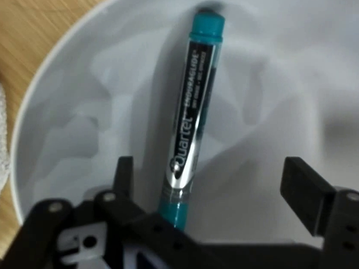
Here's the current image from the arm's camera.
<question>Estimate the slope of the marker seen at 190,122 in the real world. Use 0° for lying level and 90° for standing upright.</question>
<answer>6°</answer>
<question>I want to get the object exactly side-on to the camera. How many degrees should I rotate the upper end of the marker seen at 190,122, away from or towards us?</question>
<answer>turn it away from us by 24°</answer>
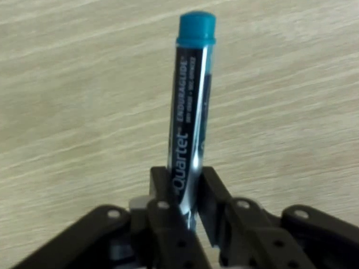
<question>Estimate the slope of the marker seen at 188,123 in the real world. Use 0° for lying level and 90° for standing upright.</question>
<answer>3°</answer>
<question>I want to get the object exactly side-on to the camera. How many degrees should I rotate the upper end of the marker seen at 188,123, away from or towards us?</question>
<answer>turn it away from us by 15°</answer>
